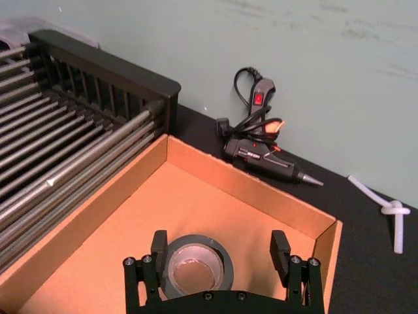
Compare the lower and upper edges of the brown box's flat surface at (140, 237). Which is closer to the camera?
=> The lower edge.
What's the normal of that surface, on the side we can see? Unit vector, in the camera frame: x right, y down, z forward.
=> x=0.15, y=-0.71, z=-0.69
